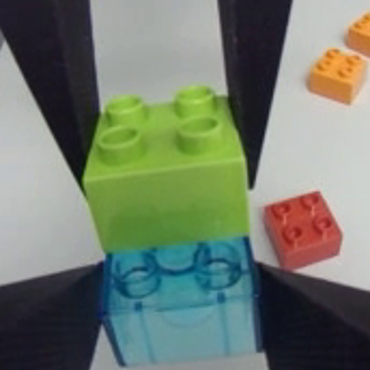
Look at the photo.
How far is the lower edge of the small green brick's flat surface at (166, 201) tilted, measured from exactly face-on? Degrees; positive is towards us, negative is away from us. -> -32
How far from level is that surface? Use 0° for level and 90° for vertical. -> 71 degrees
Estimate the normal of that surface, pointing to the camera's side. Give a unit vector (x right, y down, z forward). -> [0.02, 0.51, -0.86]
